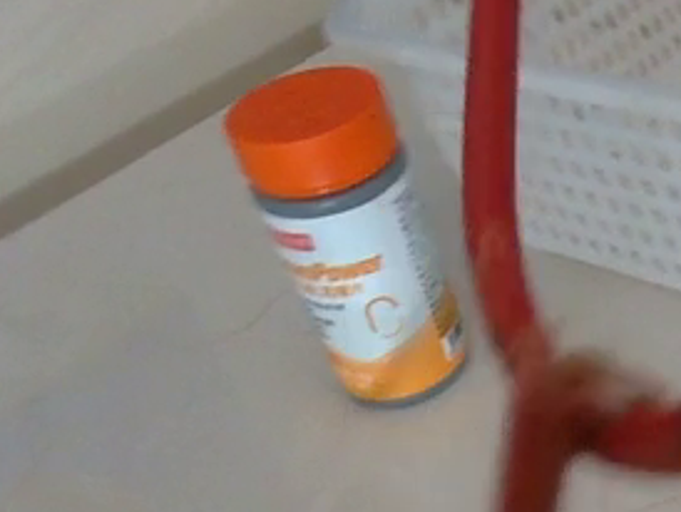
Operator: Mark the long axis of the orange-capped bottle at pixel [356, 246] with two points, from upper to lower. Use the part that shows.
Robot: [283, 76] and [421, 399]
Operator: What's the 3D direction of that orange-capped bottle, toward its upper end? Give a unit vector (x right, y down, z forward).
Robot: x=-0.34, y=-0.83, z=-0.45
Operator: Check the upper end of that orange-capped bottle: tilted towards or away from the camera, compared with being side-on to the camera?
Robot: towards
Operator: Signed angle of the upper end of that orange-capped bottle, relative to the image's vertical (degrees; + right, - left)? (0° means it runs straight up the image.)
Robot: -23
